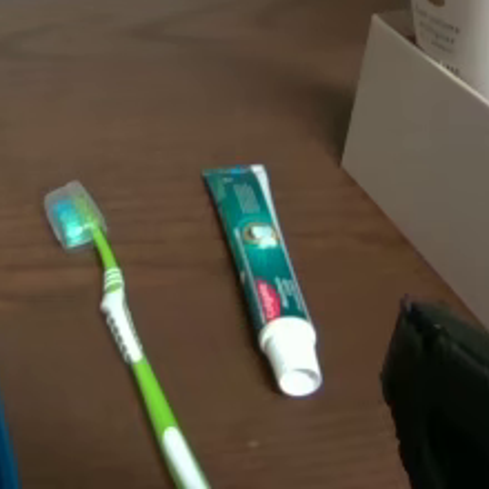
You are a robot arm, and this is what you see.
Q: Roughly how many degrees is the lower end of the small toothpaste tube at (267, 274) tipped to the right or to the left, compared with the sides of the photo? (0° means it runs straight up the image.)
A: to the right by 17°
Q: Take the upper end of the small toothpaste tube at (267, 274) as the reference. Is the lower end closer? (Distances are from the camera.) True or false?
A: true
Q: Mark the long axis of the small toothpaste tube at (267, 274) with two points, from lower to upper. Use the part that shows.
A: (304, 395) and (232, 163)
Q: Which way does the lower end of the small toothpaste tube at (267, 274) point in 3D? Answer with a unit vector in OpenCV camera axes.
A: [0.18, 0.68, -0.71]
